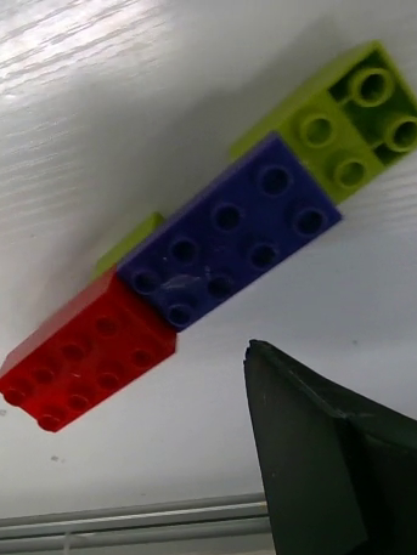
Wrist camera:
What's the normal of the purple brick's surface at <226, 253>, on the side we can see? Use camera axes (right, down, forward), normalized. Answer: x=-0.05, y=0.45, z=-0.89
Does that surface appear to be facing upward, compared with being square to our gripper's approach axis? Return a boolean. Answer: True
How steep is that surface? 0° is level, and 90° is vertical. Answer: 4 degrees
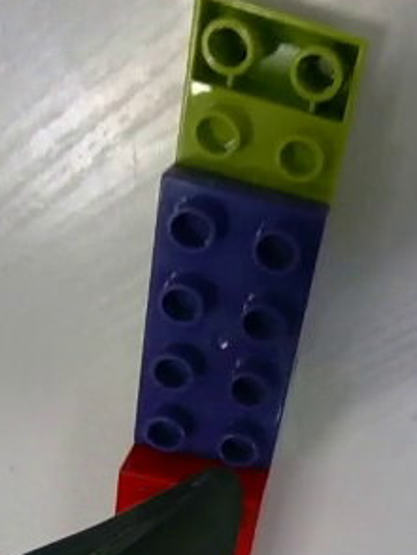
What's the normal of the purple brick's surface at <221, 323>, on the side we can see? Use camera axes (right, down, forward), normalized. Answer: x=-0.23, y=0.36, z=-0.90
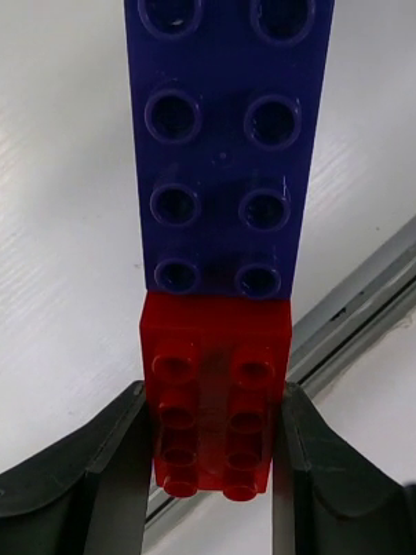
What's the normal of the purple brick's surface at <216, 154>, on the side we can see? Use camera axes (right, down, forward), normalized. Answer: x=-0.02, y=0.54, z=-0.84
